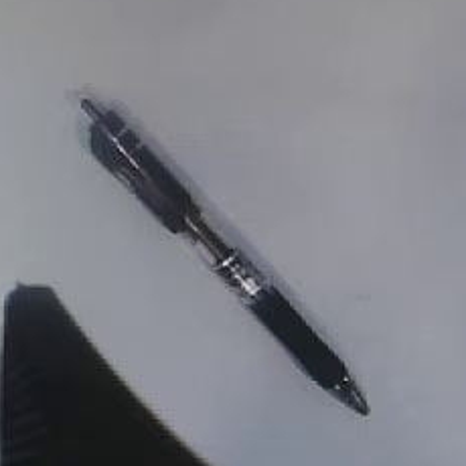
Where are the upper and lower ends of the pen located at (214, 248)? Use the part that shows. (78, 105) and (369, 411)
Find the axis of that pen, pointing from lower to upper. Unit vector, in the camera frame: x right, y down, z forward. x=-0.64, y=-0.71, z=-0.28
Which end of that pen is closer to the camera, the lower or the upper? The upper end
